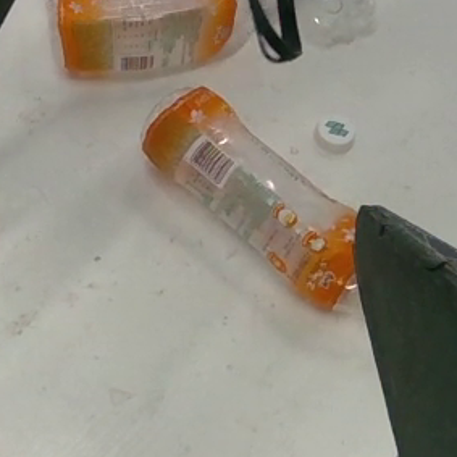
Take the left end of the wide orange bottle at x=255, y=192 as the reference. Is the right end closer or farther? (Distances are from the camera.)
Closer.
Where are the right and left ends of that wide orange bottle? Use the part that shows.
x=356, y=283 and x=159, y=105
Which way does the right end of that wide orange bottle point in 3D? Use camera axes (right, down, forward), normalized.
x=0.70, y=0.66, z=-0.28
